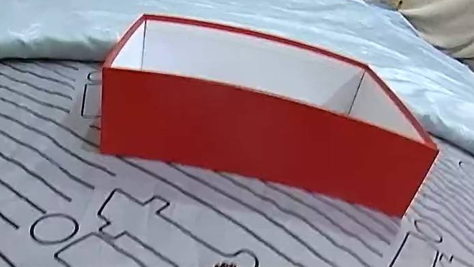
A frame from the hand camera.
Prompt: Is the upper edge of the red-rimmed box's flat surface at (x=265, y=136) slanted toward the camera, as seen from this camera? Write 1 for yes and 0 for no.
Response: 1

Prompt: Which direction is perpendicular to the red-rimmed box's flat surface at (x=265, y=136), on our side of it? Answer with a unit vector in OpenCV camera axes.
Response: x=0.07, y=0.47, z=-0.88

